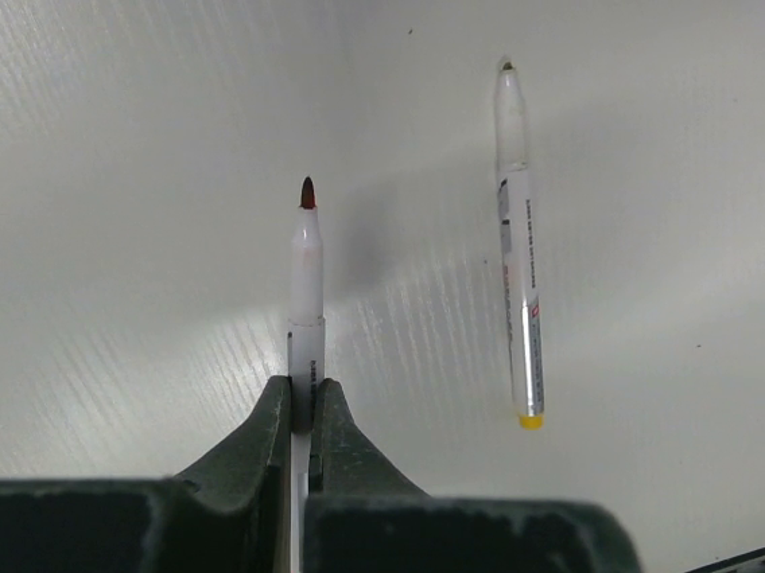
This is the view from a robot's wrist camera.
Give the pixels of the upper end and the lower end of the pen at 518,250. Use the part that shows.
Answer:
506,59 and 527,428
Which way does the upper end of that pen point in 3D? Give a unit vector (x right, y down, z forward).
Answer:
[-0.16, -0.93, -0.33]
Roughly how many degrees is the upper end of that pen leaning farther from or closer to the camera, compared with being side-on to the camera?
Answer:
19° closer to the camera
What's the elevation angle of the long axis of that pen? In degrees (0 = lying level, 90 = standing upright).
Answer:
2°
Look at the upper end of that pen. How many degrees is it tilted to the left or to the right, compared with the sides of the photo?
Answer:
3° to the left
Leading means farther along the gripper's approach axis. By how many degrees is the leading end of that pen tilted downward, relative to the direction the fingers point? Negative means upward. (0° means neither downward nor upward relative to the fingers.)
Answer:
-64
